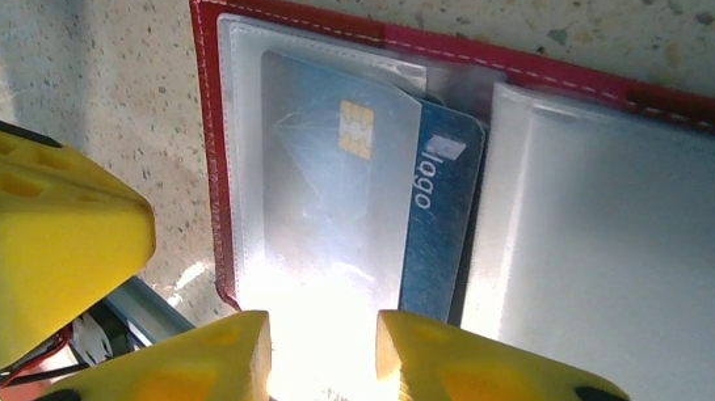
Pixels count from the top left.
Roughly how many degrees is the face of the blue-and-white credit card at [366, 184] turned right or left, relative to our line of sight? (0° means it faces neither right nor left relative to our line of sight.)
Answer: left by 42°
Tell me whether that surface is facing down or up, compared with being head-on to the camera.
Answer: down
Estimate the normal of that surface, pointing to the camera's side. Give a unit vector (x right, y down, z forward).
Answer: (-0.64, 0.38, -0.67)
